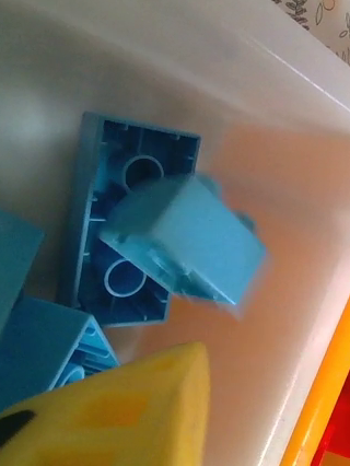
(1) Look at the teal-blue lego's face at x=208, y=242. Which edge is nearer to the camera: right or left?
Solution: The left edge.
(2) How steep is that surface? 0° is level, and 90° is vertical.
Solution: 28°.
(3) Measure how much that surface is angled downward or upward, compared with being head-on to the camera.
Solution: 11° upward.
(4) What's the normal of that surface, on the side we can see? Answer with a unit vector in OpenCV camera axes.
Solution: x=0.31, y=-0.19, z=-0.93
